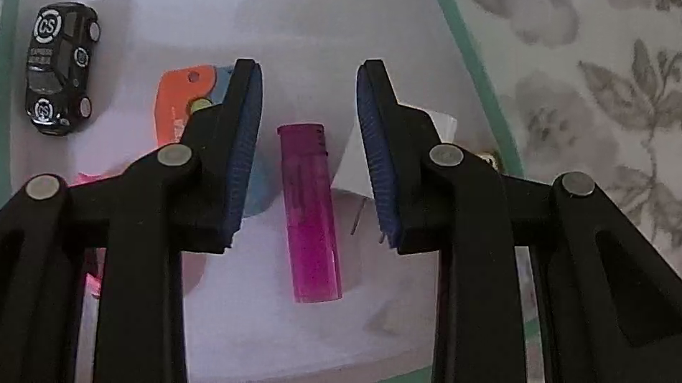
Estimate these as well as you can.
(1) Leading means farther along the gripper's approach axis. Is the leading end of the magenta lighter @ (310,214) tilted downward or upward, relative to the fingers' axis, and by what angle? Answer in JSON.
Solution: {"direction": "up", "degrees": 43}
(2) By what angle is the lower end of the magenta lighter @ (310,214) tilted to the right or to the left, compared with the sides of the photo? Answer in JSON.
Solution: {"direction": "right", "degrees": 6}
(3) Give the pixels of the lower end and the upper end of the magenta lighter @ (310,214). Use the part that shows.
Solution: (320,303) and (300,123)
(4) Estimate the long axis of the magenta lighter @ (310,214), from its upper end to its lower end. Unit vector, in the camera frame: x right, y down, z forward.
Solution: [0.12, 0.99, -0.02]
